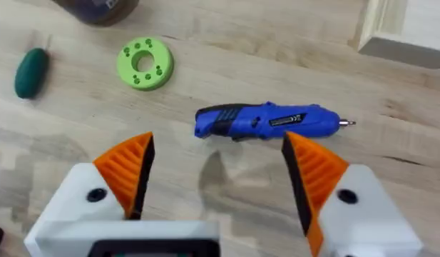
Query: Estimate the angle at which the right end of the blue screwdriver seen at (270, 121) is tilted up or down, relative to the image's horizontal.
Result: 0 degrees
